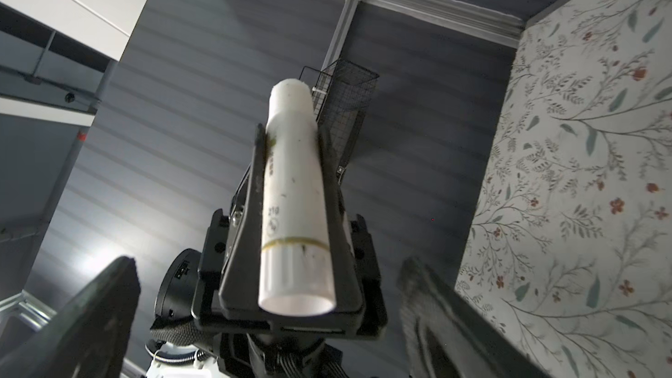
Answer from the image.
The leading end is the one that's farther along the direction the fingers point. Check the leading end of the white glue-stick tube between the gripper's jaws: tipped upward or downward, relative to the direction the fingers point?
Up.
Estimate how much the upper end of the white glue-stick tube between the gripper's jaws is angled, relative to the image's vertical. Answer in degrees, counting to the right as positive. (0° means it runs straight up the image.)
-1
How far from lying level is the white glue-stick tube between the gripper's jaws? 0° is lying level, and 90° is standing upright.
20°.
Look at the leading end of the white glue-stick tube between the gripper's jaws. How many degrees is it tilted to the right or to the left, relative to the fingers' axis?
3° right.
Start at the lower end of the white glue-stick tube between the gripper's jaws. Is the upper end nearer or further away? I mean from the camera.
Further away.
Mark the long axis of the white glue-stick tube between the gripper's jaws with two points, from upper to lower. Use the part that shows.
(291, 79) and (295, 316)
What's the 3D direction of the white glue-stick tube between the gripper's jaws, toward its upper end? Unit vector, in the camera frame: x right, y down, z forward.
(-0.09, -0.86, 0.50)
